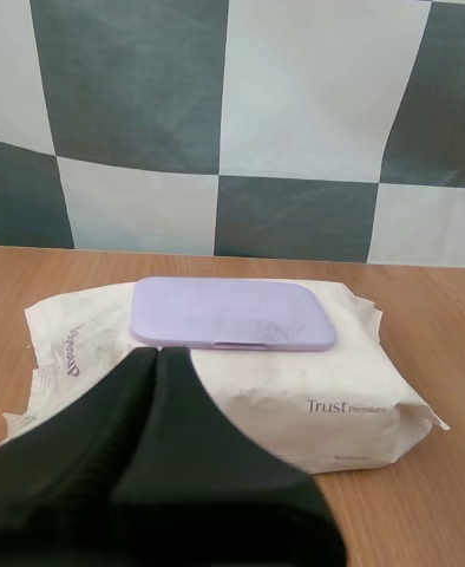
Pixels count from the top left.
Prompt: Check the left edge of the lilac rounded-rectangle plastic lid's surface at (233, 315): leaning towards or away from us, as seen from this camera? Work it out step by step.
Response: Normal (right, down, forward): (0.09, -0.85, -0.51)
Result: towards

